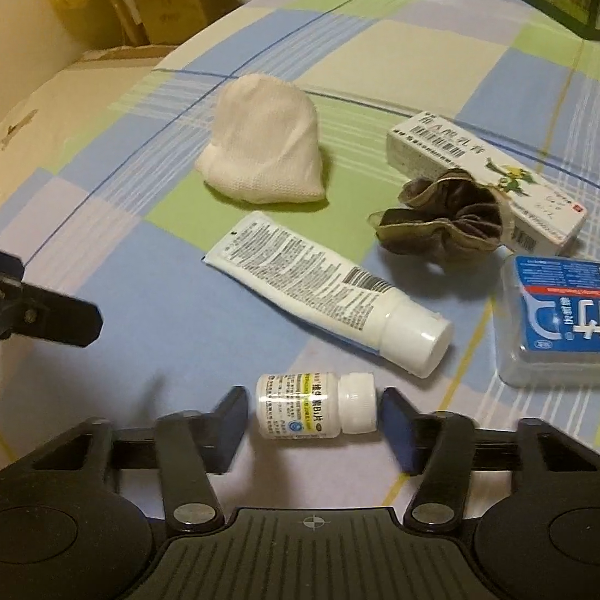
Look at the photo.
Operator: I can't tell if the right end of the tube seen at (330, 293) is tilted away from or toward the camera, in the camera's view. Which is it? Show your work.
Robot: Ends: right (442, 358); left (218, 229)
Axis, left to right (right, down, forward): x=0.66, y=0.42, z=-0.63
Result: toward the camera
